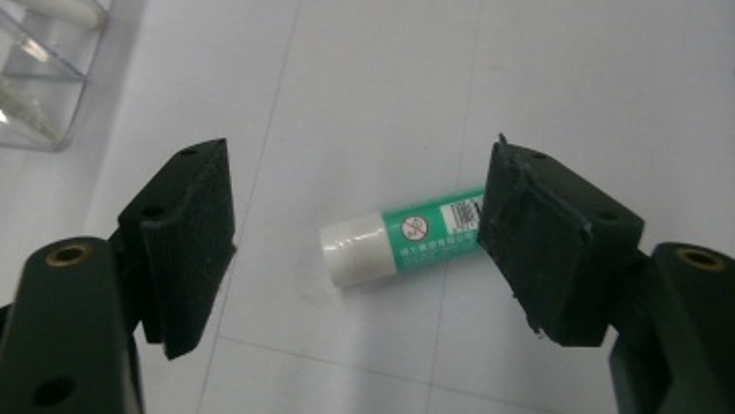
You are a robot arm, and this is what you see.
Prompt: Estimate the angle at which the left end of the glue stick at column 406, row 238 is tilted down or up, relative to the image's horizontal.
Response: Down by 16 deg

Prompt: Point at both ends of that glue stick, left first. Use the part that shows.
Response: column 326, row 260 and column 490, row 214

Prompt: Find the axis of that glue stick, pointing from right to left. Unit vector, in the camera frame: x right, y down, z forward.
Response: x=-0.96, y=0.29, z=0.05

